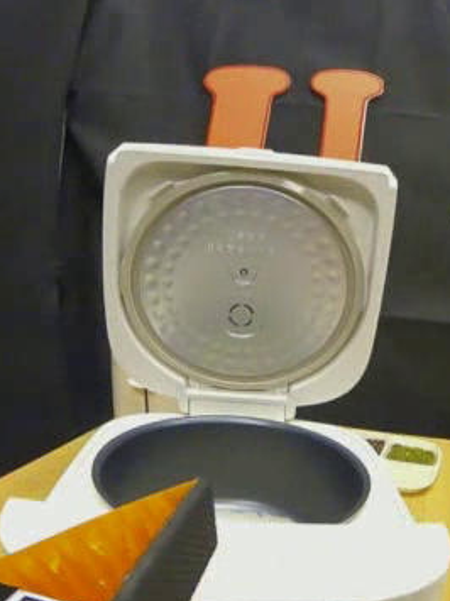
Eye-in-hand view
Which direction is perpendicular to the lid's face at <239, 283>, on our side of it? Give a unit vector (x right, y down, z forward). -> x=-0.03, y=0.29, z=-0.96
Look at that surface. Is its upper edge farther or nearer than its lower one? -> Nearer.
